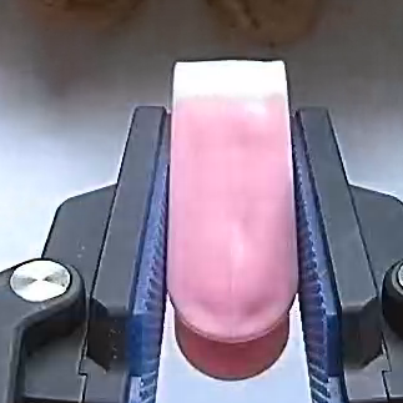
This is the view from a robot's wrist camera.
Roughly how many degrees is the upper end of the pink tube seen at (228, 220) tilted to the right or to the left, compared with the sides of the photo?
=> 2° right
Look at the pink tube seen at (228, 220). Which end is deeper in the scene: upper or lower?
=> upper
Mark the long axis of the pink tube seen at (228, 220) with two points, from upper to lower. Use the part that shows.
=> (233, 61) and (224, 378)
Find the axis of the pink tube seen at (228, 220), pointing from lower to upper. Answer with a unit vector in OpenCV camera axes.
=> x=0.04, y=-0.95, z=0.30
